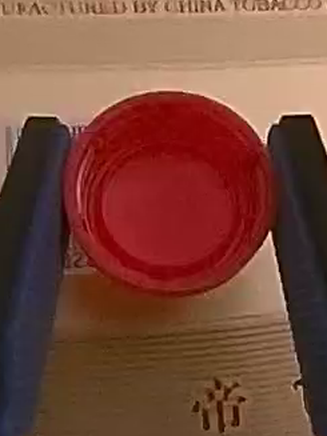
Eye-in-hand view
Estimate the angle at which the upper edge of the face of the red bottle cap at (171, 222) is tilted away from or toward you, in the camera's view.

10 degrees away.

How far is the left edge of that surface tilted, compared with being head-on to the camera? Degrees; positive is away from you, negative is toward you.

-1

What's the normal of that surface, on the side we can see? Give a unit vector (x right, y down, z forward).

x=0.00, y=-0.18, z=-0.98

